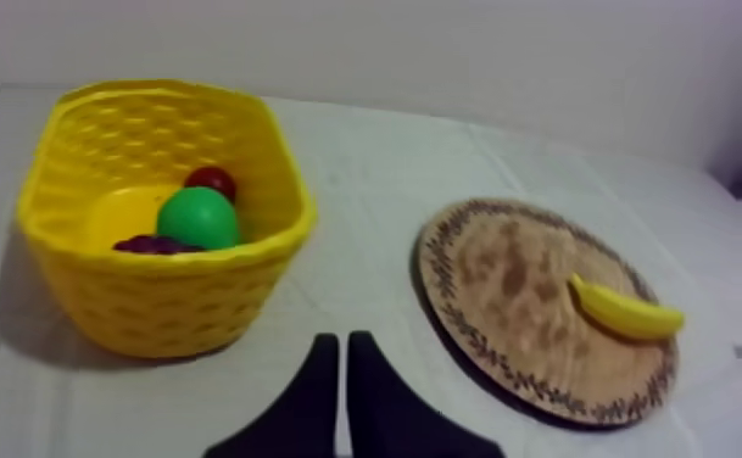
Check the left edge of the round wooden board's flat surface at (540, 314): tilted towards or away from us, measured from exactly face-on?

Towards

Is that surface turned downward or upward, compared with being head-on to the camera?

Up

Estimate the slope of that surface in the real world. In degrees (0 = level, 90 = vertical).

1°

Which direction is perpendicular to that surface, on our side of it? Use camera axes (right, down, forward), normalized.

[0.19, -0.78, -0.60]

